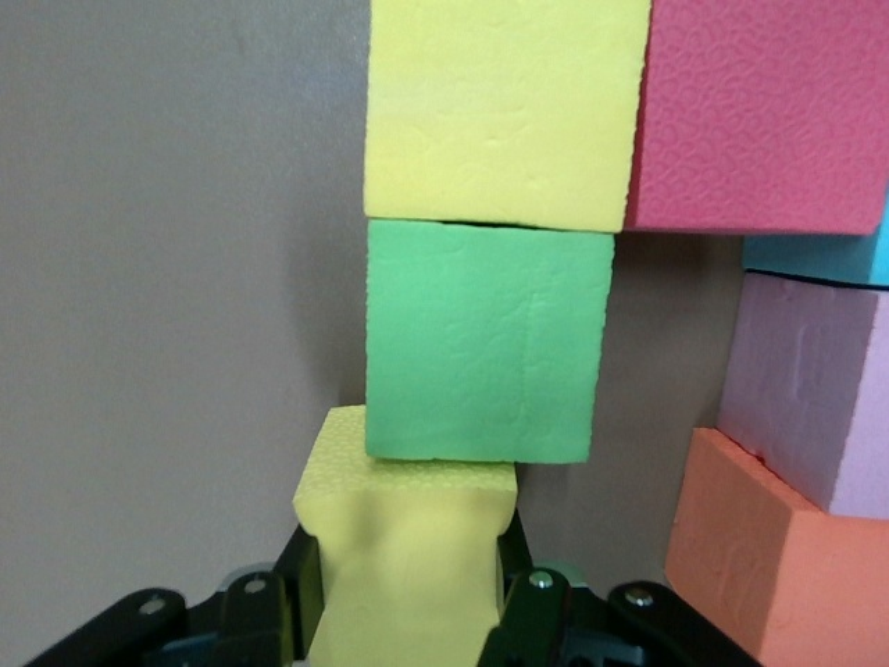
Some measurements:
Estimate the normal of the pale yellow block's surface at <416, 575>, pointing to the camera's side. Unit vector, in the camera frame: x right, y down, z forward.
(0.03, 0.22, -0.98)
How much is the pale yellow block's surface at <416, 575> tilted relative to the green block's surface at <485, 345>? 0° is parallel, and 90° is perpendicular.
1 degree
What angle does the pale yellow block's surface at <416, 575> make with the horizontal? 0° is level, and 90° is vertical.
2 degrees
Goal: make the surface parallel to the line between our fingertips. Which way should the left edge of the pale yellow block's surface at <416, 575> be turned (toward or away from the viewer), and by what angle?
turn it 2 degrees away from the viewer
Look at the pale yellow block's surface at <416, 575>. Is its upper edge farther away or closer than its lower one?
closer
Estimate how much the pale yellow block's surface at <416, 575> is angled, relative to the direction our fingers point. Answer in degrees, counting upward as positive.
-6
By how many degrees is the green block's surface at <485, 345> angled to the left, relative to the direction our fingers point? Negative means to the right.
-2
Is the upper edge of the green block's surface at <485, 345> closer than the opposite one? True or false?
true
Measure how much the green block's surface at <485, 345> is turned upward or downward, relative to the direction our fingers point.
5 degrees down
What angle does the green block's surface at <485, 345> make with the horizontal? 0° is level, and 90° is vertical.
2 degrees
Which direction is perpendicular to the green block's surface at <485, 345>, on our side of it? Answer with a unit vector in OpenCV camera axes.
(0.04, 0.20, -0.98)
